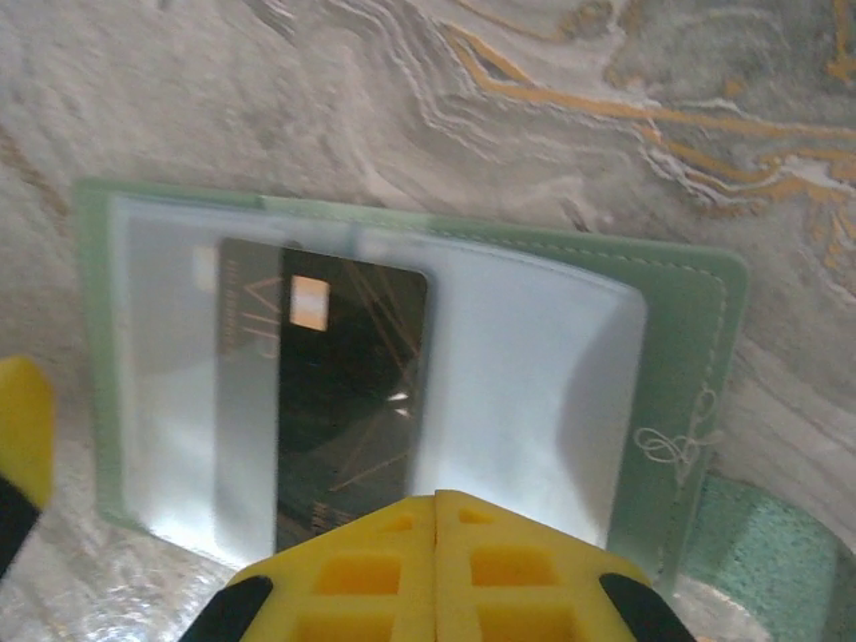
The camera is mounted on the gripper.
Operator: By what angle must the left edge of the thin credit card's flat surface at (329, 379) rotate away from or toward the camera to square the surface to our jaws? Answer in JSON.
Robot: {"turn": "toward", "degrees": 25}
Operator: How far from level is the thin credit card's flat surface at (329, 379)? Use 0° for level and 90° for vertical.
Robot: 2°
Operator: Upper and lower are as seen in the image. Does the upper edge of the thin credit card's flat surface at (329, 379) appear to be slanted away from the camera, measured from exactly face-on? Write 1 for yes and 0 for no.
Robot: 0
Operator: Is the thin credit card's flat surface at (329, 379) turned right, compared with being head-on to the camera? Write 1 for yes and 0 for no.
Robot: 0
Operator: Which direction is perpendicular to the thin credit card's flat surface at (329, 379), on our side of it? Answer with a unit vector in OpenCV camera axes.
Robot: [-0.42, 0.15, -0.89]
